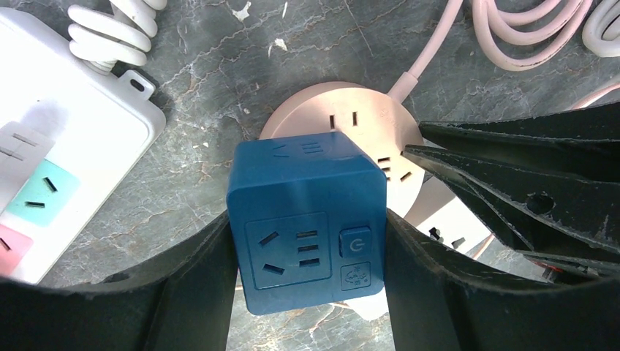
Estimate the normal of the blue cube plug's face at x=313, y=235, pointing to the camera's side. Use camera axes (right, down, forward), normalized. [0.14, 0.36, -0.92]
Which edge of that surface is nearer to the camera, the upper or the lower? the upper edge
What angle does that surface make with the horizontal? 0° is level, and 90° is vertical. 3 degrees
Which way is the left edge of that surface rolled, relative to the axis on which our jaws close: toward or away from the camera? toward the camera
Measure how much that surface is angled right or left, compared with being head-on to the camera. 10 degrees right
